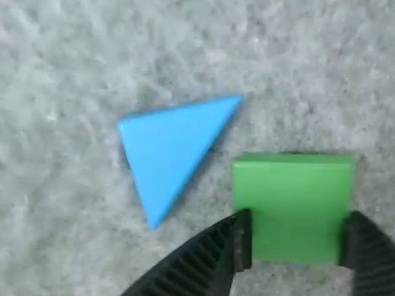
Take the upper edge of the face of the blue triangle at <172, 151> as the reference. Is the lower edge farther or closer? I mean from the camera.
farther

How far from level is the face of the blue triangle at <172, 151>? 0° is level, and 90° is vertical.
1°

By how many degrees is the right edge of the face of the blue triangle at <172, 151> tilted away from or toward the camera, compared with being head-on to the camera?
7° toward

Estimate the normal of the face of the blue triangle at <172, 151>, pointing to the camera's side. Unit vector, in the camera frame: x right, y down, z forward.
(-0.05, 0.28, -0.96)

